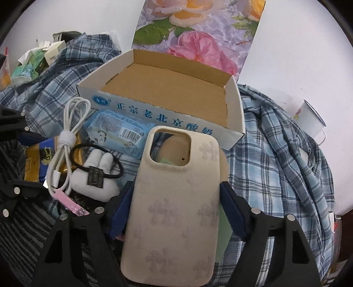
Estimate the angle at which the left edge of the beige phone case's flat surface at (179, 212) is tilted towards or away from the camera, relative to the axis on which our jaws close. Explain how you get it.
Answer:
Normal (right, down, forward): [0.14, -0.53, -0.84]
Line between the fingertips: [1.00, 0.00, 0.00]
Result: Towards by 8 deg
